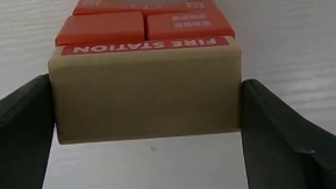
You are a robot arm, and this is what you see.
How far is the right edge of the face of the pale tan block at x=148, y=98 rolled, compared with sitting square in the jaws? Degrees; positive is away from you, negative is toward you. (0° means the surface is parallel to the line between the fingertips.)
2
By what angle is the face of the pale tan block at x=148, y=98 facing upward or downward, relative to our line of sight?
25 degrees downward
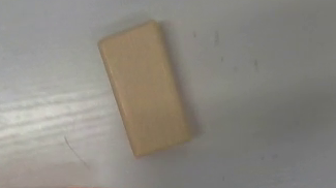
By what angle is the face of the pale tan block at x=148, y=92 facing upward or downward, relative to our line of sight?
0 degrees
